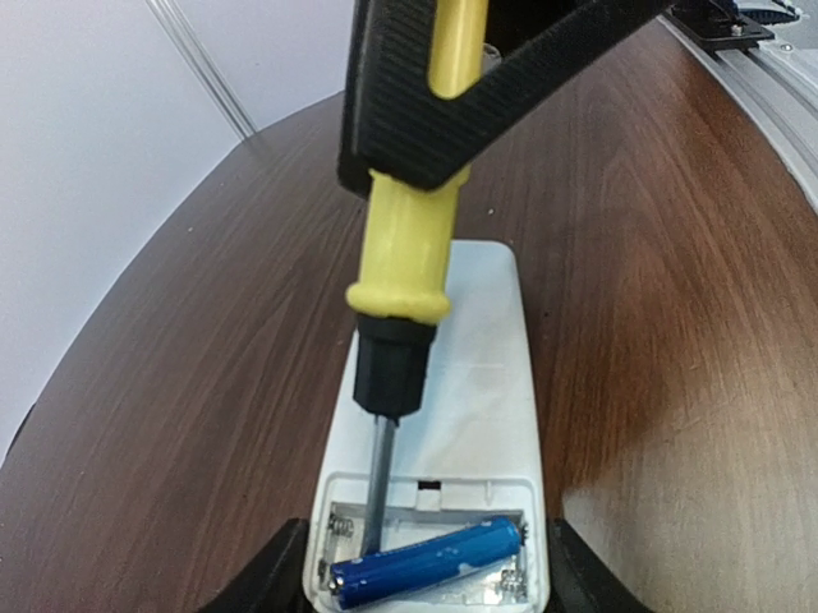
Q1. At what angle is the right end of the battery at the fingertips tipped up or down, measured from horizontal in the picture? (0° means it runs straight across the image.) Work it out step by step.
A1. Ends: right (520, 532); left (330, 589)
Result: 16° up

